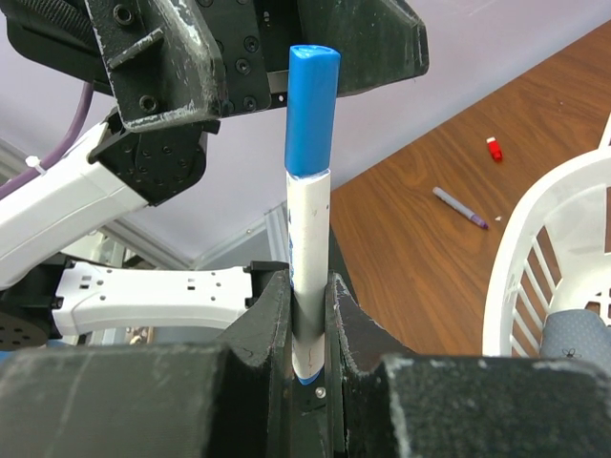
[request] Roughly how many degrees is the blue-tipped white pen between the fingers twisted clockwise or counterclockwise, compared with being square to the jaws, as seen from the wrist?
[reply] 0°
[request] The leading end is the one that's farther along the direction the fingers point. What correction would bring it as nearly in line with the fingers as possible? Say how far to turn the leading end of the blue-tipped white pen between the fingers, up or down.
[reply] turn it 73° down
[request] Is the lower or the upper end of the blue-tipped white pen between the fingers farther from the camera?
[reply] the lower end
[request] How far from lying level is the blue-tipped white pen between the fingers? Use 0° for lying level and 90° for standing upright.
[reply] 54°
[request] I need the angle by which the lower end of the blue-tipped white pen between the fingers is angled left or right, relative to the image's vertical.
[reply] 1° right
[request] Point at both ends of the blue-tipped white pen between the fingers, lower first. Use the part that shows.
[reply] (310, 384) and (305, 46)
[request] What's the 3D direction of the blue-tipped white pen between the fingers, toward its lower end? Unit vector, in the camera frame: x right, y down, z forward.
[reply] [0.02, 0.85, 0.53]
